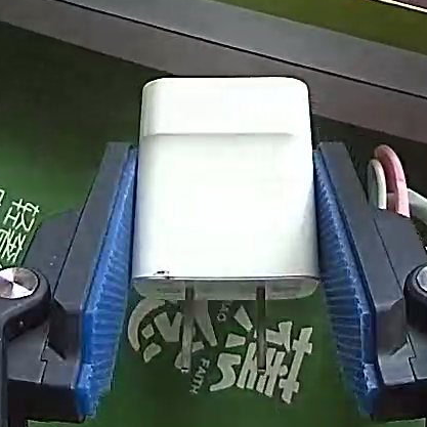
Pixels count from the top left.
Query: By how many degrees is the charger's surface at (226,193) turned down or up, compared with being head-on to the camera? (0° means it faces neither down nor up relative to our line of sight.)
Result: 15 degrees up
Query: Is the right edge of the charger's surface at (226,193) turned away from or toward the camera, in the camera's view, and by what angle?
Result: 3 degrees toward the camera
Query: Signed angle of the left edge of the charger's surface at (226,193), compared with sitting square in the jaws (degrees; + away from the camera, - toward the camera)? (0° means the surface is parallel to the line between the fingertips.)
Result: 3
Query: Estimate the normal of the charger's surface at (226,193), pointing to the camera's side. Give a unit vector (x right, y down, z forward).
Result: [-0.06, -0.22, -0.97]
